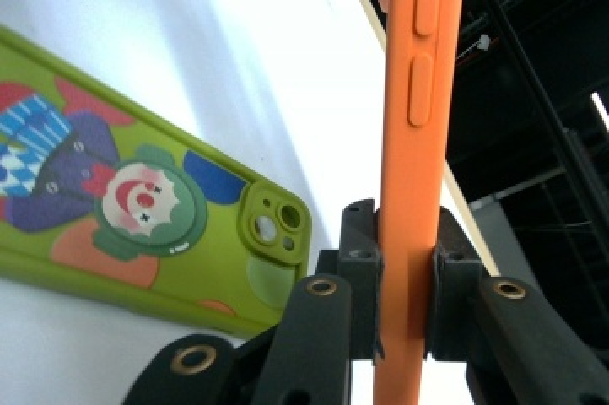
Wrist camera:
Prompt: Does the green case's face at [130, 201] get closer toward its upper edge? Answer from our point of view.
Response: no

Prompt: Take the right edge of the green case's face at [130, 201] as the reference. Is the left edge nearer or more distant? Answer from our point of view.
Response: nearer

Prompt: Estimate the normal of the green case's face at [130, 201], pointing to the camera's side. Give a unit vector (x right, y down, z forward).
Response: [0.65, -0.37, -0.66]

